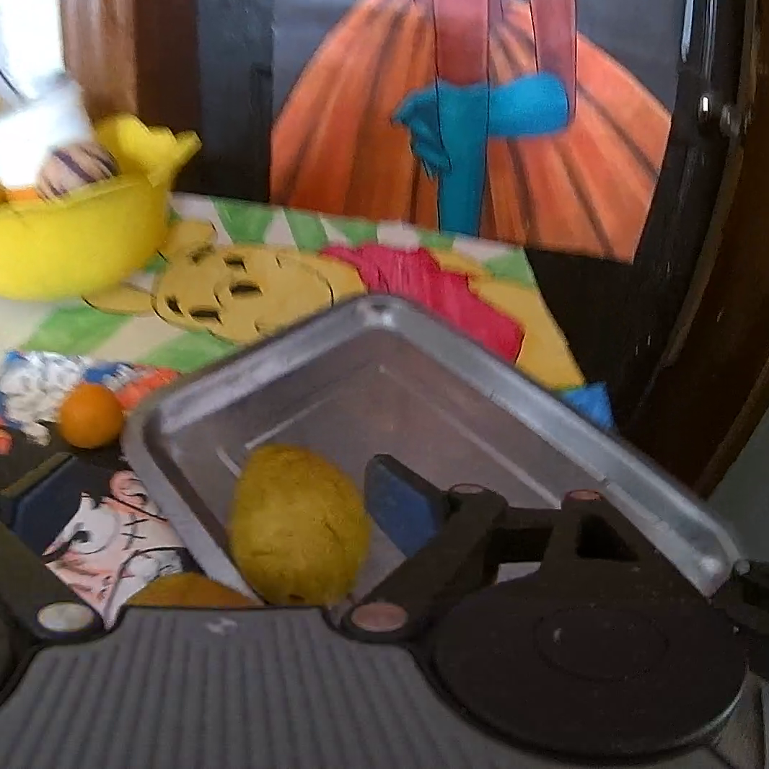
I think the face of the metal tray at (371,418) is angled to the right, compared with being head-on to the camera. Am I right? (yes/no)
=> yes
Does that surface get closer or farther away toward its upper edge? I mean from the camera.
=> farther away
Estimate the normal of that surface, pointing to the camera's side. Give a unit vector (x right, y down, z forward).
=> (0.13, -0.72, -0.68)
